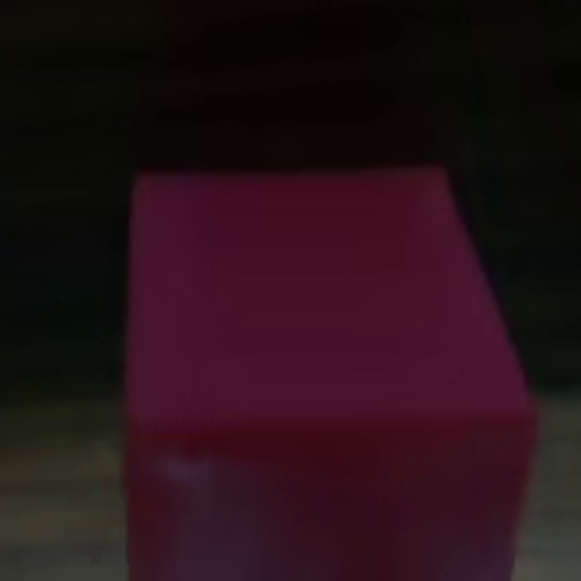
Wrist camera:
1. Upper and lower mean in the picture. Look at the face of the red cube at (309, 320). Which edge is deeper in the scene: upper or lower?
the upper edge
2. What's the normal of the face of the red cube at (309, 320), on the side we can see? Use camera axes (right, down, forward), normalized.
x=0.02, y=-0.79, z=-0.61
